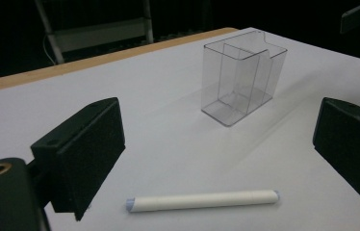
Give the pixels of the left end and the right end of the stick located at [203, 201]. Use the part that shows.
[126, 206] and [279, 196]
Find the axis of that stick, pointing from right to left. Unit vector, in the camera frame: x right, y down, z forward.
(-1.00, 0.03, 0.02)
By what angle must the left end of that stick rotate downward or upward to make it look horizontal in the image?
turn it 4 degrees up
